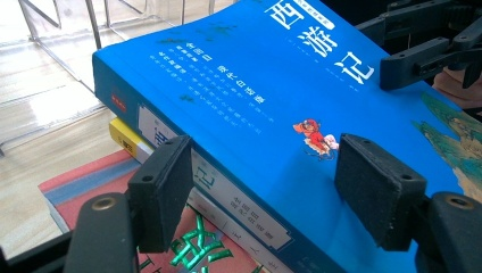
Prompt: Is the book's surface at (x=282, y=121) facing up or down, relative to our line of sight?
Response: up

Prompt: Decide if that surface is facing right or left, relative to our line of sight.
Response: right

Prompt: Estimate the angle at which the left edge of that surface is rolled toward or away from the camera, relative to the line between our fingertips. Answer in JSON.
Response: {"direction": "toward", "degrees": 16}

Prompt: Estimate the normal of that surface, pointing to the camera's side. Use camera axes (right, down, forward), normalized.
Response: [0.28, -0.58, -0.77]

